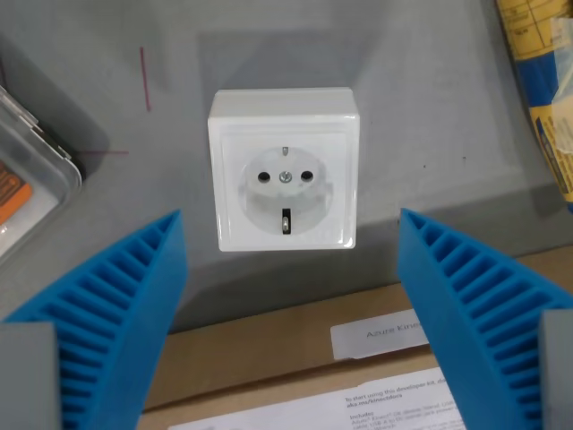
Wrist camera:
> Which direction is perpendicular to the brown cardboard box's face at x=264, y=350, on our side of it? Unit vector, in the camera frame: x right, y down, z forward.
(-0.26, -0.89, -0.36)
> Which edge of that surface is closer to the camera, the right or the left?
The right edge.
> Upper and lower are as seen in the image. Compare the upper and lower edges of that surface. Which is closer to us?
The lower edge.
